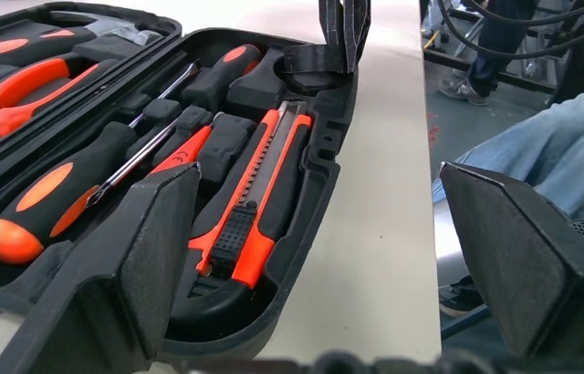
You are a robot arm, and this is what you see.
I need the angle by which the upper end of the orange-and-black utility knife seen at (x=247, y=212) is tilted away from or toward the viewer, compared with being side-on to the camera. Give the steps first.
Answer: Ends: upper (x=298, y=99); lower (x=190, y=340)
Axis, lower to upper (right, down, forward): [0.25, -0.70, 0.67]
Result: Away by 41°
